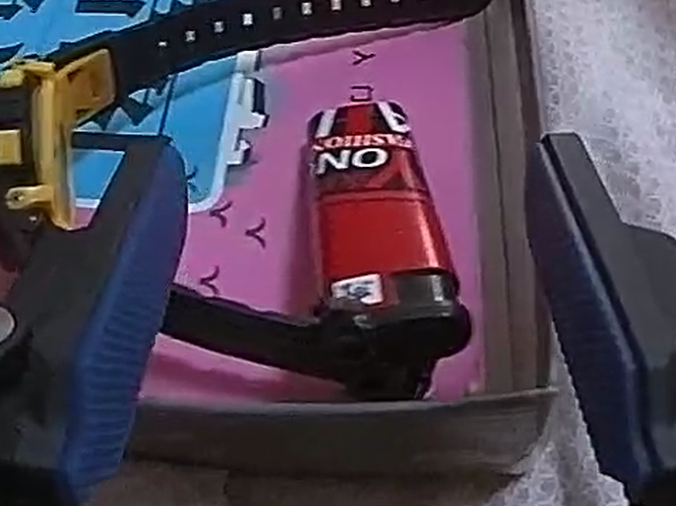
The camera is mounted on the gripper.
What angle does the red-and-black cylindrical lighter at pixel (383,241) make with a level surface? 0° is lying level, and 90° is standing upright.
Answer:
22°
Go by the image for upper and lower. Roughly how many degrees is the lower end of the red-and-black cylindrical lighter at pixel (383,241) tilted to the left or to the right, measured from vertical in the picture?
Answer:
to the right by 17°
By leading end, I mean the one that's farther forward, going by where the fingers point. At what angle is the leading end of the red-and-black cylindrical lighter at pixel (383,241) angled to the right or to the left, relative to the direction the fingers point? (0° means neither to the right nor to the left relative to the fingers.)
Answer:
to the left by 9°
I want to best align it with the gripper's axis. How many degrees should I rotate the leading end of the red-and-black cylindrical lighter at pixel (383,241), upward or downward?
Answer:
turn it downward by 1°
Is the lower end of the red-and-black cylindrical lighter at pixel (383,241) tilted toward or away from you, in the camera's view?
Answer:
toward me
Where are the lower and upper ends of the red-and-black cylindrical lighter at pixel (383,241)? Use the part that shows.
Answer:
(425,377) and (343,104)
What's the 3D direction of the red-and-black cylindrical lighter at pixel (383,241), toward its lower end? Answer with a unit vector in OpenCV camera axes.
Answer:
x=0.13, y=0.60, z=-0.79
